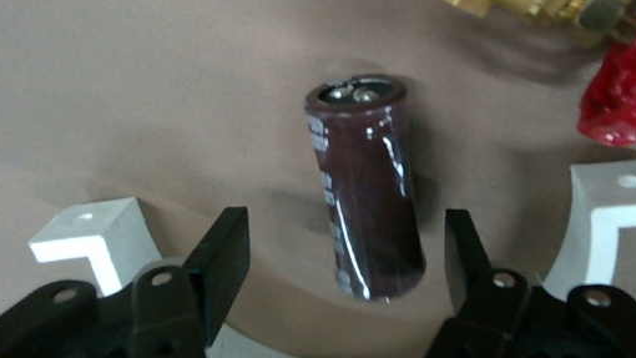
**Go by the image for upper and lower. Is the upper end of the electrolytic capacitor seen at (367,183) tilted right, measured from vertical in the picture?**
no

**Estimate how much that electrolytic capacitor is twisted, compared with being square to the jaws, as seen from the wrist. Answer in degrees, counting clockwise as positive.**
-8

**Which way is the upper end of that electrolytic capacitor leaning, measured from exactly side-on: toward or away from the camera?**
toward

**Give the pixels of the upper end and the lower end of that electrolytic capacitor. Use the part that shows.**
(348,77) and (387,300)

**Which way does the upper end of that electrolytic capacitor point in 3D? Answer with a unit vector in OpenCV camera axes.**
[-0.19, -0.88, -0.44]

